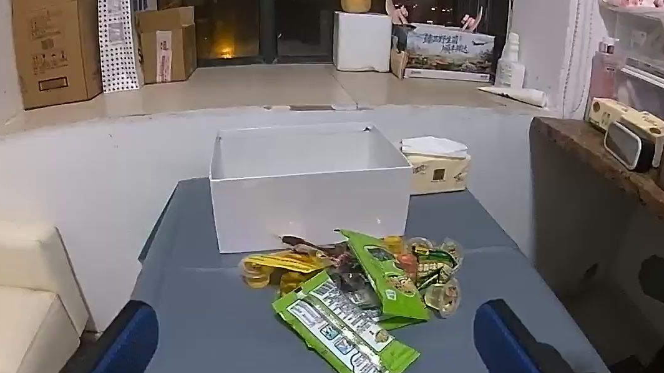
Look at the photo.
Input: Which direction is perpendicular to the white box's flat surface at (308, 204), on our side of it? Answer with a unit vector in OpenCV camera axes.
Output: x=0.21, y=0.48, z=-0.85
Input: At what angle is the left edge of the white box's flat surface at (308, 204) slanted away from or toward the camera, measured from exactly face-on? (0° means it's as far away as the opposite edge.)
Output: 11 degrees toward the camera
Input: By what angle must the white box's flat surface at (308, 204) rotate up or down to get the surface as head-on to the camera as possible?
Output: turn it 32 degrees up
